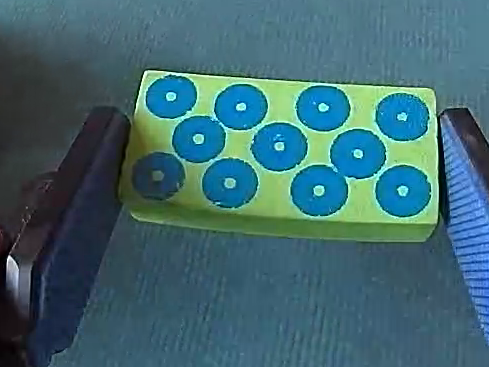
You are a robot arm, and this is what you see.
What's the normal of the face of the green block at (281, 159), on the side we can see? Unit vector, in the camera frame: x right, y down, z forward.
(-0.07, -0.32, -0.94)
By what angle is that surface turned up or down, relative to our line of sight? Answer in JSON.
{"direction": "up", "degrees": 21}
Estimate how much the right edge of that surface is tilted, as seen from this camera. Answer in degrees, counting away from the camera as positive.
-1
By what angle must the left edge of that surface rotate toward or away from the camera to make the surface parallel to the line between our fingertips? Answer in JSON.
{"turn": "toward", "degrees": 2}
